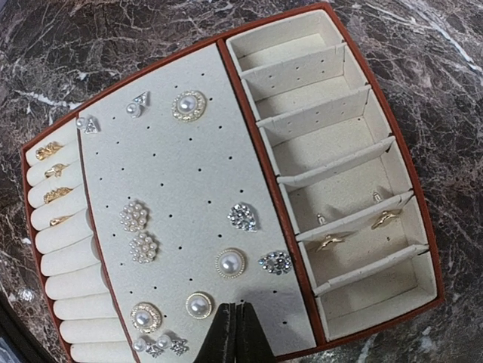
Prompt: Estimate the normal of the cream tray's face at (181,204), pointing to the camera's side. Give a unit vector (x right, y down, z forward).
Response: (-0.20, -0.12, -0.97)

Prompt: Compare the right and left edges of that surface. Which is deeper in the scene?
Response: the left edge

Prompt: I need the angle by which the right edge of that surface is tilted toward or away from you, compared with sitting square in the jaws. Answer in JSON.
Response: {"direction": "toward", "degrees": 12}

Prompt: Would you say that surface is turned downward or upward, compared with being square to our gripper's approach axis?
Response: up

